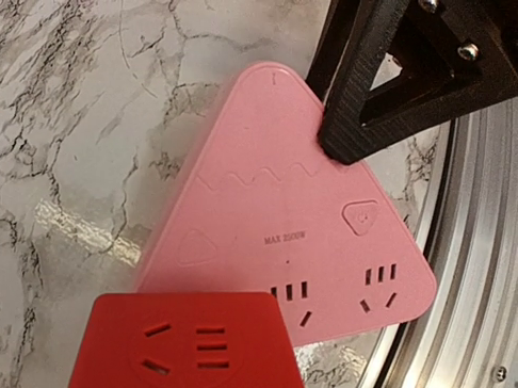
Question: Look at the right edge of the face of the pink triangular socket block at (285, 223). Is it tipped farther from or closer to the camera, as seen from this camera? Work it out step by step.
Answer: Normal (right, down, forward): [0.19, 0.19, -0.96]
Result: Farther.

